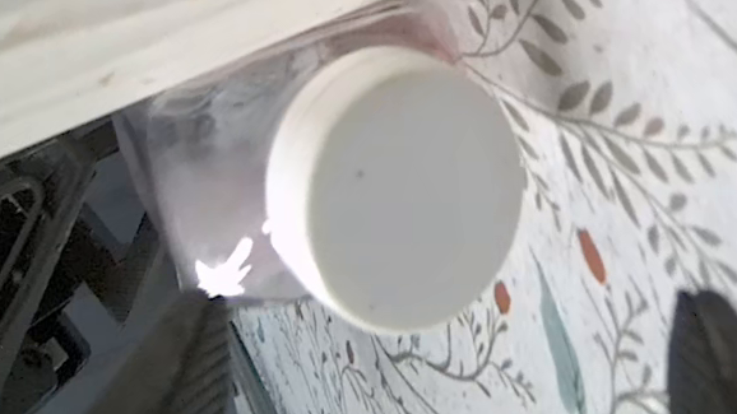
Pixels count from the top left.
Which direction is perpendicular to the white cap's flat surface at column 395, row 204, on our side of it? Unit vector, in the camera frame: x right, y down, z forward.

[0.32, 0.26, -0.91]

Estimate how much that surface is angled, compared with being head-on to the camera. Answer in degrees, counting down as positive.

16

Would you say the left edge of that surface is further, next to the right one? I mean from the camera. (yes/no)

No.

